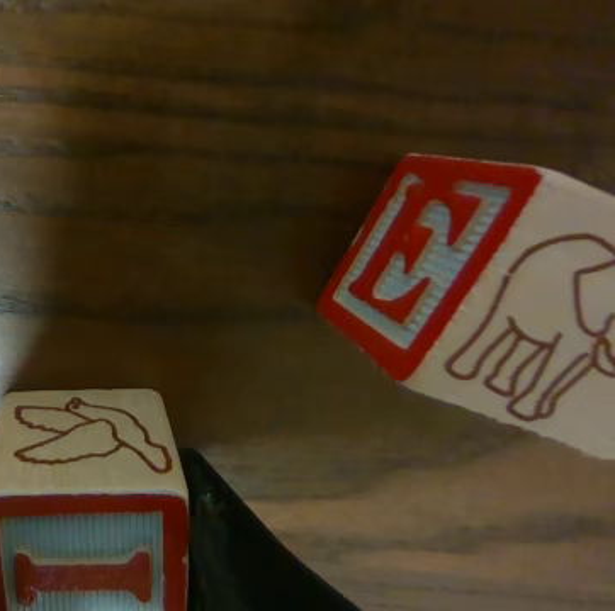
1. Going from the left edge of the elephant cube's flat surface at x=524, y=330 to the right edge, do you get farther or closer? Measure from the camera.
Farther.
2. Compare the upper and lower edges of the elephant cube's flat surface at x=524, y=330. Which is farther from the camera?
The lower edge.
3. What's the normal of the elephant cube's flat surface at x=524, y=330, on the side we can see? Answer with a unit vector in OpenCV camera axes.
x=0.35, y=0.29, z=-0.89
